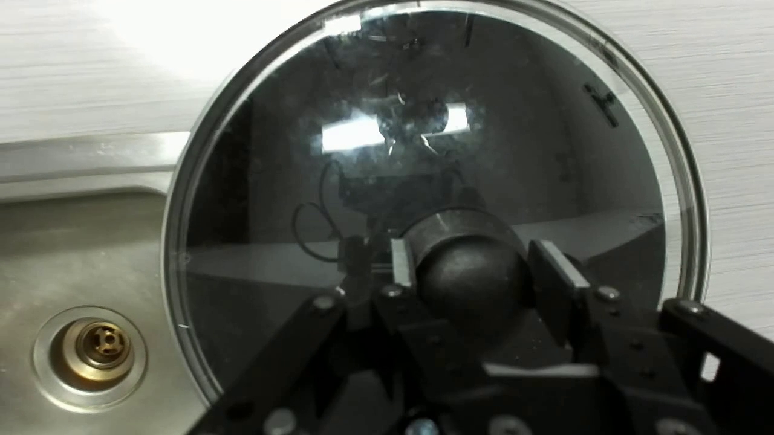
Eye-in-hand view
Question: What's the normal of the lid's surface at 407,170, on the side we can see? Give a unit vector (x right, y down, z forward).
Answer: [0.06, 0.09, -0.99]

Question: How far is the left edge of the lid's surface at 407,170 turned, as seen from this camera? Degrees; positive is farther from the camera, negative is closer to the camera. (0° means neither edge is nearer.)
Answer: -6

